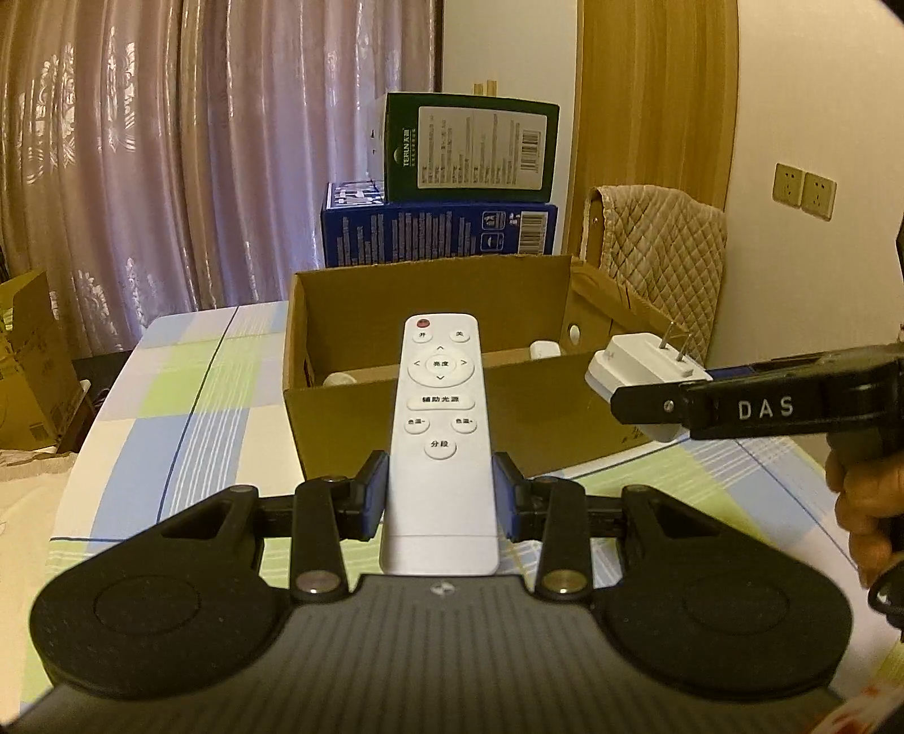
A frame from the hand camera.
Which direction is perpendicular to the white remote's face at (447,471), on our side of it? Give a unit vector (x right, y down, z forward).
x=0.00, y=-0.77, z=-0.63

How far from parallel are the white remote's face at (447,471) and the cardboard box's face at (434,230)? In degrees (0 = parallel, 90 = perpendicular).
84 degrees

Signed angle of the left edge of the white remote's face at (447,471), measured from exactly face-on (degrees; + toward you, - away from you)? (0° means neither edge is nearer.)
-1

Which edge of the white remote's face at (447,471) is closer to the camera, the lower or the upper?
the lower edge

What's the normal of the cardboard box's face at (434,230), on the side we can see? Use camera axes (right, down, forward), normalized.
x=0.26, y=0.53, z=-0.81

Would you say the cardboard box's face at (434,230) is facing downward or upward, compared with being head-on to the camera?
down

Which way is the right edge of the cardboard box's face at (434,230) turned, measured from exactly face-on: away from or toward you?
away

